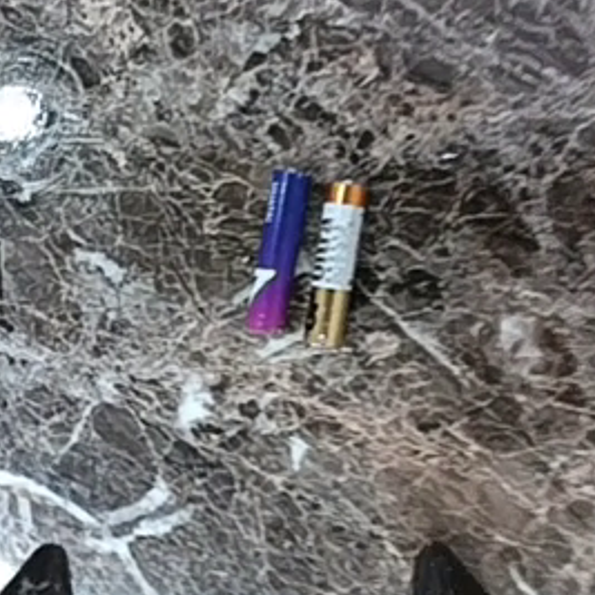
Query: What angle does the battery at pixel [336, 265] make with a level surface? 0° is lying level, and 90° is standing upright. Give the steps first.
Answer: Ends: upper [346, 182]; lower [325, 347]
Axis, lower to upper (right, down, forward): (0.13, -0.99, -0.07)
Up: (-0.08, 0.03, -1.00)
Result: 2 deg
